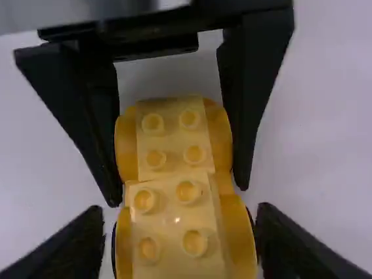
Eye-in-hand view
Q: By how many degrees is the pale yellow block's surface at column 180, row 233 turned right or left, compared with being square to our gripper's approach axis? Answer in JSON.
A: {"direction": "left", "degrees": 11}
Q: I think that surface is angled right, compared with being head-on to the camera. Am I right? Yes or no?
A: No
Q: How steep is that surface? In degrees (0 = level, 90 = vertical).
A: 11°
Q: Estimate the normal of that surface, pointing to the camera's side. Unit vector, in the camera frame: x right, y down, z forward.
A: (-0.13, -0.21, -0.97)
